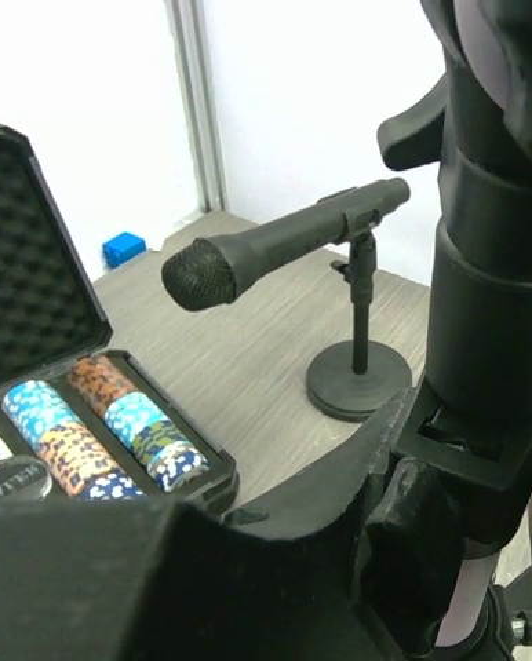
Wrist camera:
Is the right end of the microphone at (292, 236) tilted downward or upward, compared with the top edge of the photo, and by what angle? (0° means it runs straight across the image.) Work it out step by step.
Ends: right (408, 186); left (167, 291)
Result: up by 24 degrees
